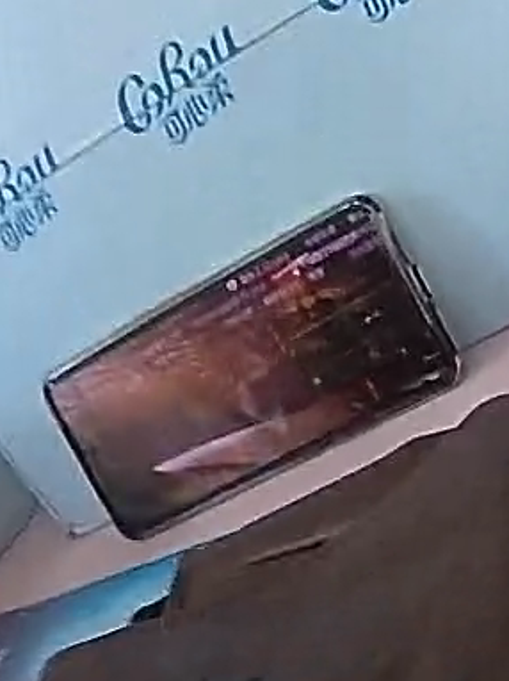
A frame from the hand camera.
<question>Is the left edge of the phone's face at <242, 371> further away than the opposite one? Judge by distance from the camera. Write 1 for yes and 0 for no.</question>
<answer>1</answer>
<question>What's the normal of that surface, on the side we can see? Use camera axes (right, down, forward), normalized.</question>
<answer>x=-0.39, y=0.23, z=-0.89</answer>
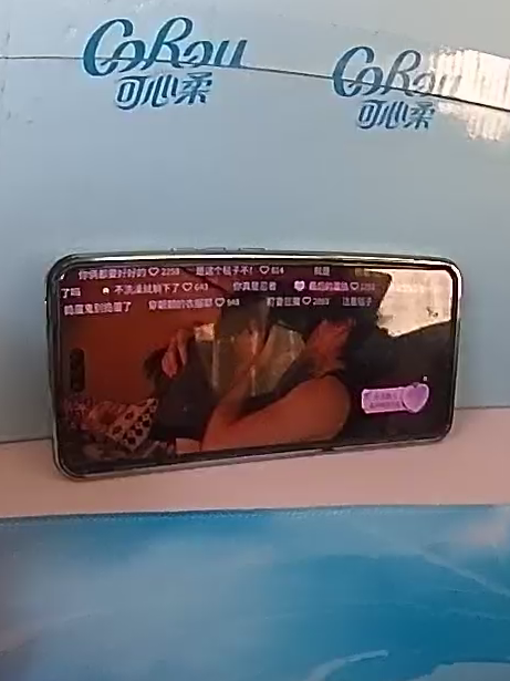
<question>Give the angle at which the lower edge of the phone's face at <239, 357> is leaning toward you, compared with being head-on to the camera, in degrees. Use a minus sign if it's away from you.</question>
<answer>-7</answer>
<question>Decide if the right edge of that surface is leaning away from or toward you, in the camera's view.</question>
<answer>away</answer>
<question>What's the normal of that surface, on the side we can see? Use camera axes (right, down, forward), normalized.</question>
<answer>x=0.40, y=0.10, z=-0.91</answer>
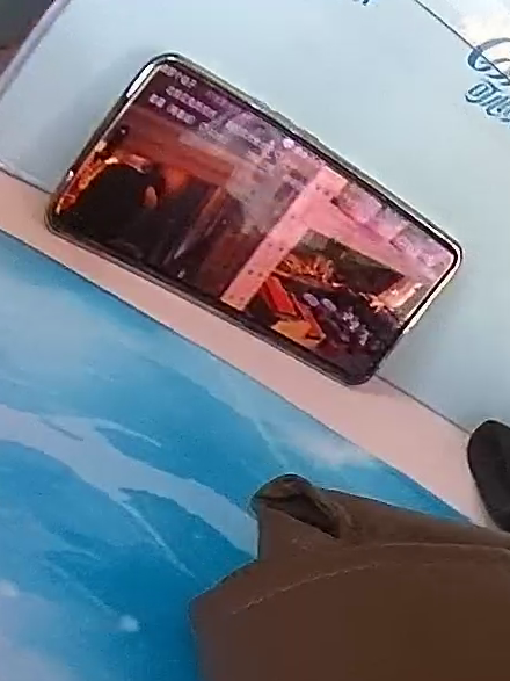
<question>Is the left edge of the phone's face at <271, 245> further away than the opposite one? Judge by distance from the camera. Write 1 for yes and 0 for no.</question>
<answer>0</answer>
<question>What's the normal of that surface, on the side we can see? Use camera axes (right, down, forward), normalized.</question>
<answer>x=0.19, y=0.27, z=-0.94</answer>
